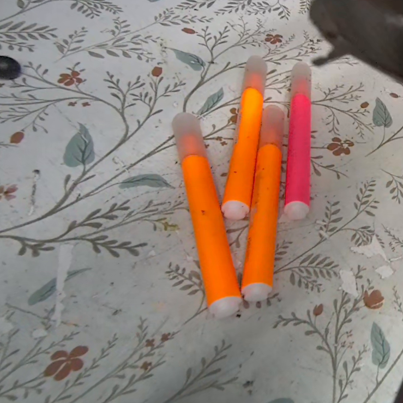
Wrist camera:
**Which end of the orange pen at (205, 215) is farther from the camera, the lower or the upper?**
Upper

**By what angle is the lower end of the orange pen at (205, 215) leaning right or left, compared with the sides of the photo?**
Right by 12 degrees

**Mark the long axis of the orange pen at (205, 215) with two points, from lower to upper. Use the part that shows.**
(227, 316) and (183, 113)

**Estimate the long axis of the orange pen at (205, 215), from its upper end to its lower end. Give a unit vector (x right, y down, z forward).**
[0.17, 0.81, -0.56]

